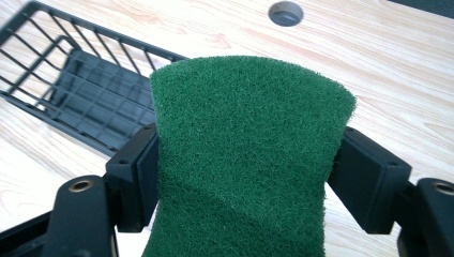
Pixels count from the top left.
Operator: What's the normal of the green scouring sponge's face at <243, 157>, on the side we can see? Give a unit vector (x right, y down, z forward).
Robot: x=-0.01, y=0.00, z=-1.00
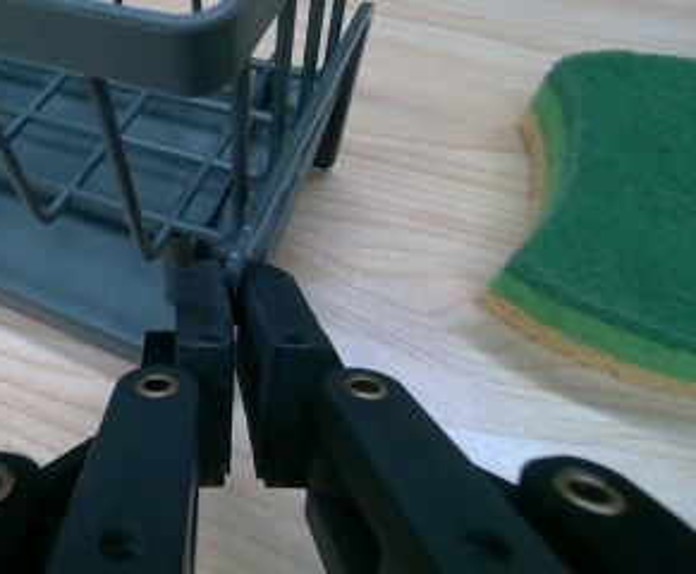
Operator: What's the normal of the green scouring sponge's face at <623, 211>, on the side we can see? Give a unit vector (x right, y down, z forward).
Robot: x=0.08, y=-0.50, z=-0.86
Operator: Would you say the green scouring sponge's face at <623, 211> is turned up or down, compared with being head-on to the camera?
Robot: up
